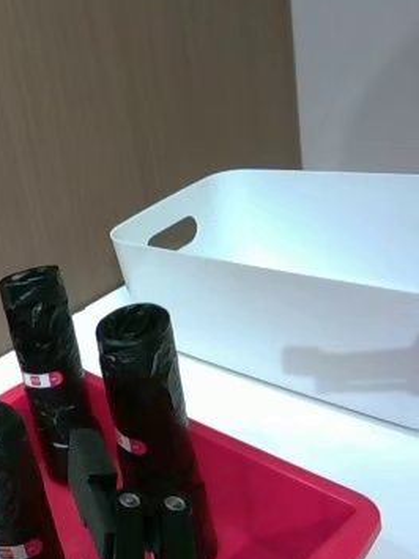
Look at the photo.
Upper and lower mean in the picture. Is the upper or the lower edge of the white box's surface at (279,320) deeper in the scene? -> the lower edge
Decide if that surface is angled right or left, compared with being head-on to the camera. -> left
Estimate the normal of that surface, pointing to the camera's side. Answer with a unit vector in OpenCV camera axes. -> (-0.59, 0.50, -0.64)
